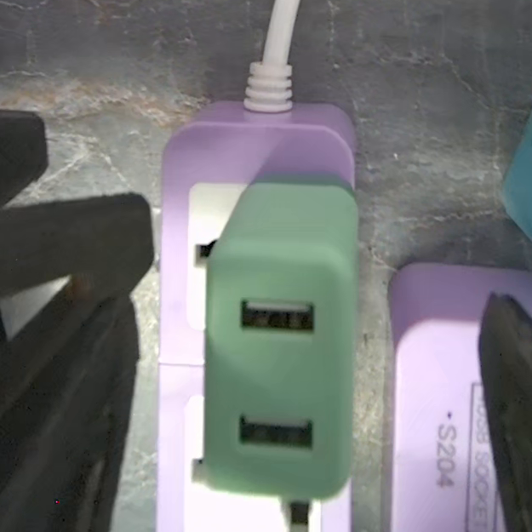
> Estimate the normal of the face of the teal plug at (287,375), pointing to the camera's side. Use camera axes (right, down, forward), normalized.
[-0.14, 0.37, -0.92]
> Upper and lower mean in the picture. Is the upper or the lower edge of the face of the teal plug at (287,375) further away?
the lower edge
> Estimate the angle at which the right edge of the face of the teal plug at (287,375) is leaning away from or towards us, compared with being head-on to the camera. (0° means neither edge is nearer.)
7° towards us
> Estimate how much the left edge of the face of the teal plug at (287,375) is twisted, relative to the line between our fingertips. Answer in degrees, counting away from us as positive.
5
